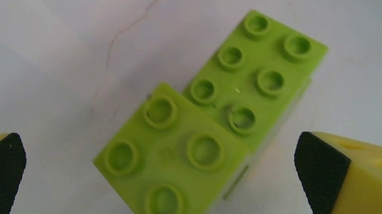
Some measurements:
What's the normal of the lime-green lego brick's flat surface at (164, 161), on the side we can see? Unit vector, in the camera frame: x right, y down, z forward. (-0.10, -0.23, -0.97)
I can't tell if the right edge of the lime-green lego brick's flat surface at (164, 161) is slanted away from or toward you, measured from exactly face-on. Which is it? toward
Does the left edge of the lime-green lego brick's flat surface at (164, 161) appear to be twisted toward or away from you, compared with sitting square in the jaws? away
